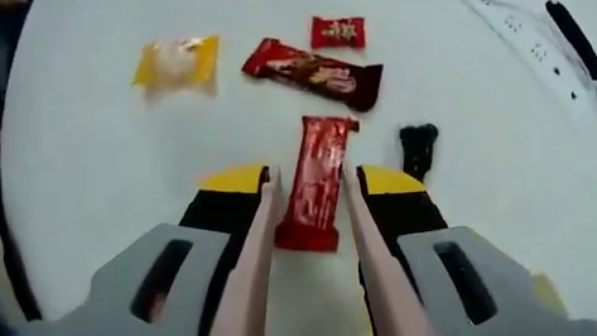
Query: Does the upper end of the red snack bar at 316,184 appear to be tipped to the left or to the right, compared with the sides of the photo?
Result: to the right
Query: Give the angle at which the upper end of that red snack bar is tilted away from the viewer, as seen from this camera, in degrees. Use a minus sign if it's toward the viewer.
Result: 4
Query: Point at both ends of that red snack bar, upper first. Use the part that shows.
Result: 329,115 and 302,252
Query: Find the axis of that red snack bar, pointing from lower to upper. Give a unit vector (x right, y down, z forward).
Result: x=0.20, y=-0.97, z=0.12
